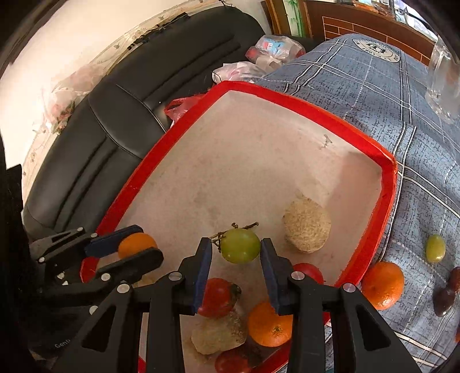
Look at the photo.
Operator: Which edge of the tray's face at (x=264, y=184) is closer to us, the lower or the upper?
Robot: Lower.
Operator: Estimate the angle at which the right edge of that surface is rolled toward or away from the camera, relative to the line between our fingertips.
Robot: Toward by 14°.
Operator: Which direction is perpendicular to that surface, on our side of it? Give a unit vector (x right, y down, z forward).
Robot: x=-0.27, y=-0.38, z=-0.88
